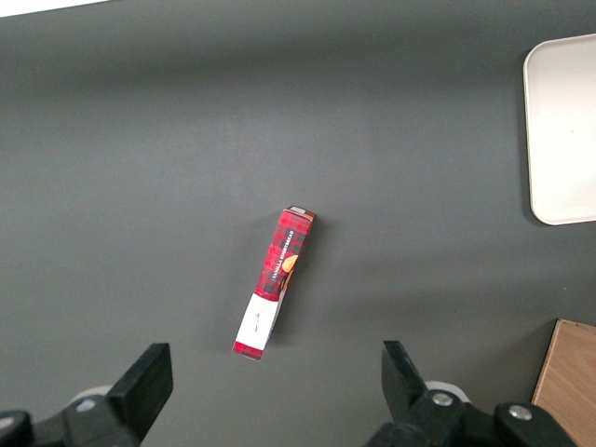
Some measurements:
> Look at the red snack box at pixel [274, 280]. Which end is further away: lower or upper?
the lower end
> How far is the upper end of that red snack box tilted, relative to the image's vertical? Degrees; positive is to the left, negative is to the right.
-20
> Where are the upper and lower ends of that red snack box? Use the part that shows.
[300, 208] and [246, 356]
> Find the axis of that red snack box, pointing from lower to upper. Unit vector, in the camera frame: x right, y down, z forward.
x=0.34, y=-0.93, z=-0.13
